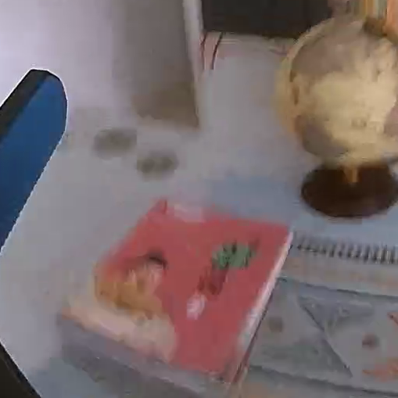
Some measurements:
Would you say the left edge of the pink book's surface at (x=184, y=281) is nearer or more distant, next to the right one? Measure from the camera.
more distant
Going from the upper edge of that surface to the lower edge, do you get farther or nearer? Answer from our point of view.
nearer
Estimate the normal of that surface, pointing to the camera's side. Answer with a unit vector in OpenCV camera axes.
[-0.08, -0.78, -0.62]
